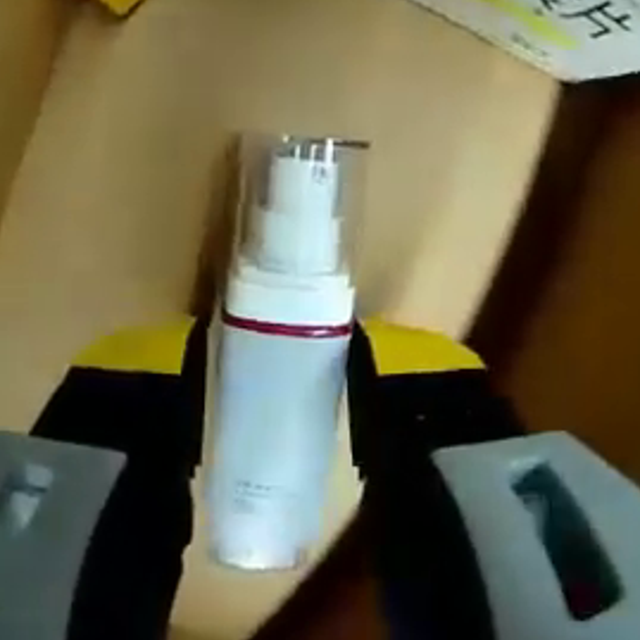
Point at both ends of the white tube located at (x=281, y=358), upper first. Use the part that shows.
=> (x=297, y=138) and (x=260, y=570)
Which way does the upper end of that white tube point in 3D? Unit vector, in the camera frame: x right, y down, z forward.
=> [0.07, -0.96, -0.28]
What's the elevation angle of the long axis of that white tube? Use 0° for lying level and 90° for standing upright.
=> 5 deg
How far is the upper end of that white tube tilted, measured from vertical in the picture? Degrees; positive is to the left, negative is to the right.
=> -5
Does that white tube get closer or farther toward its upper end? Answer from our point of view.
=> closer
